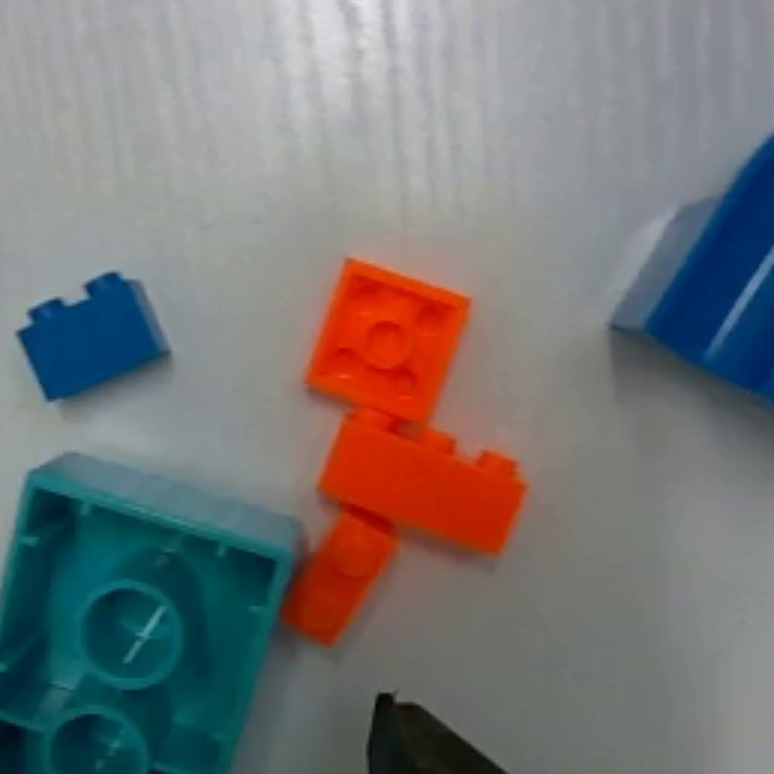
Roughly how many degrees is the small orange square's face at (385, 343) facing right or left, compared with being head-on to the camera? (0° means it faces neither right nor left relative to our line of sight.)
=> 1 degree right
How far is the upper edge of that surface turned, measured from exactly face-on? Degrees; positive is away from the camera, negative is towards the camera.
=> -6
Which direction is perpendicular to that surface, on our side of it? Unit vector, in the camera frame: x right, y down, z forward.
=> [0.03, 0.14, -0.99]
